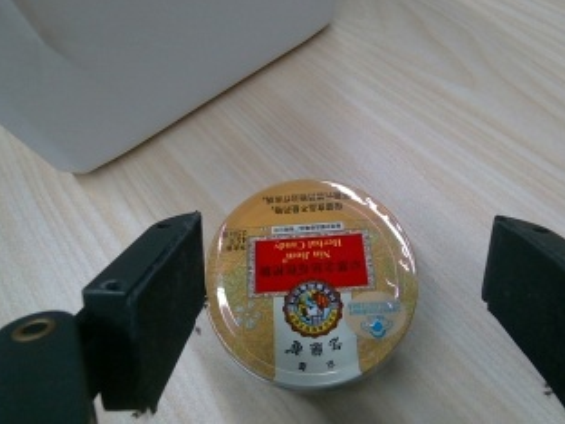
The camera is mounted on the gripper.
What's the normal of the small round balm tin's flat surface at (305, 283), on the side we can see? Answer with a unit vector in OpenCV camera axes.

(-0.09, -0.45, -0.89)

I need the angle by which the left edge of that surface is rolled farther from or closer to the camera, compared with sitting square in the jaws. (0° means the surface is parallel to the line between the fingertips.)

farther from the camera by 3°

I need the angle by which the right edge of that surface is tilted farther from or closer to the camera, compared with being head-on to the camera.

closer to the camera by 3°

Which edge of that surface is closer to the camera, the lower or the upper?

the lower edge

